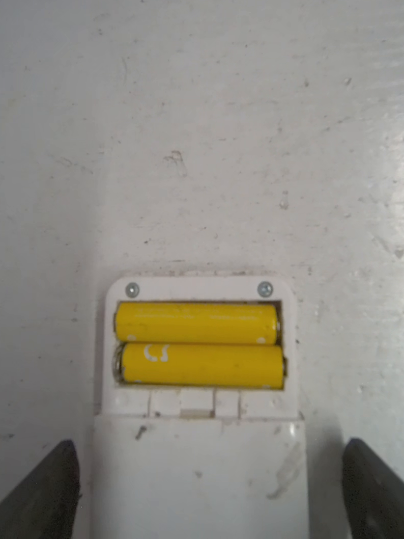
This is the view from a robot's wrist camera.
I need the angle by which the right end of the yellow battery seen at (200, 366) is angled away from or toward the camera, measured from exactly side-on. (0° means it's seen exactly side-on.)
Toward by 5 degrees
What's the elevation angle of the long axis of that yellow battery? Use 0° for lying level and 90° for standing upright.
1 degree
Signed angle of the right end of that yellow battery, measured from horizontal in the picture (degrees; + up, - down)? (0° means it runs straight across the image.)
-2
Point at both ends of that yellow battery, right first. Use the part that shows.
(283, 369) and (118, 363)
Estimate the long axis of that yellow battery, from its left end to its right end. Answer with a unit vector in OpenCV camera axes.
[1.00, 0.00, -0.09]
